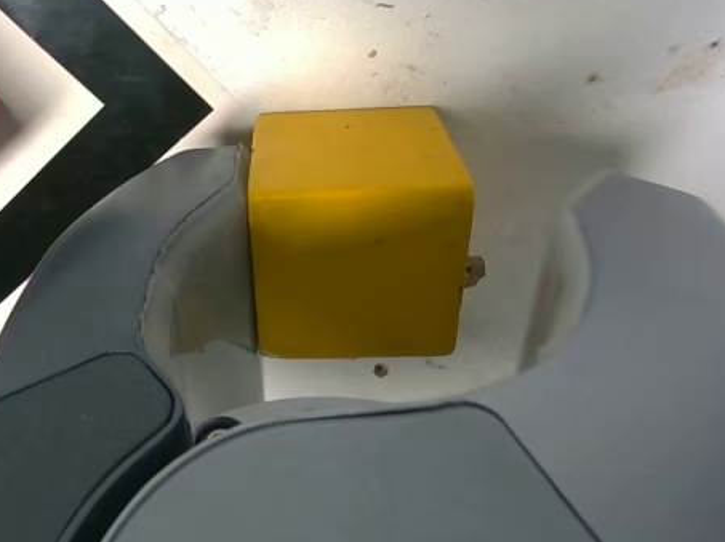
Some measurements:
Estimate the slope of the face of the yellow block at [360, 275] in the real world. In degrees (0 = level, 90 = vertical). 4 degrees
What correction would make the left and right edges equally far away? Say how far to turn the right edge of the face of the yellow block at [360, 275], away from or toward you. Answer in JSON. {"turn": "toward", "degrees": 7}
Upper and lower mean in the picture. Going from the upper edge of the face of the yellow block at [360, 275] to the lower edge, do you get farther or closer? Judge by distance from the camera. farther
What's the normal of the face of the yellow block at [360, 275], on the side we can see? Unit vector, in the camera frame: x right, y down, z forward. [0.10, 0.53, -0.84]
